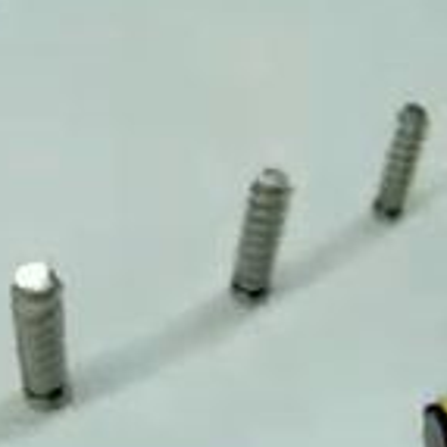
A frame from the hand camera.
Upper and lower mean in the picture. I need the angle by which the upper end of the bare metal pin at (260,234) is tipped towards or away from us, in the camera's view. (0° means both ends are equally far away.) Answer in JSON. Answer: {"direction": "towards", "degrees": 39}
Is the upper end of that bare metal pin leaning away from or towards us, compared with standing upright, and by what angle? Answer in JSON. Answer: {"direction": "away", "degrees": 1}
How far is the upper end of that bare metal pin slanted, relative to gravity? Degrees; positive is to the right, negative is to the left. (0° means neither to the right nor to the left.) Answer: 2
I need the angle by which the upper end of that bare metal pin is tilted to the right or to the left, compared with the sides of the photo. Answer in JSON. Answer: {"direction": "right", "degrees": 14}
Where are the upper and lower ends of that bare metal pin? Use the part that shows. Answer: (275,169) and (244,298)
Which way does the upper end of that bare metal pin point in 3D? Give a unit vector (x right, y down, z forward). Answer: [0.15, -0.77, -0.62]
